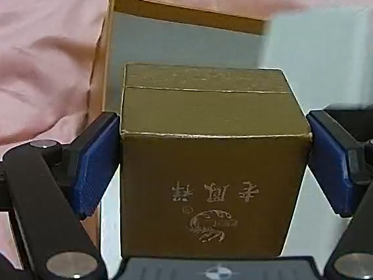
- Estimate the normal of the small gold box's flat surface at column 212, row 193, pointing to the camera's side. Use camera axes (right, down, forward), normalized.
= [0.02, 0.57, -0.82]
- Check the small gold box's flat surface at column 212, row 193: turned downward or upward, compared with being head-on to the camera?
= down
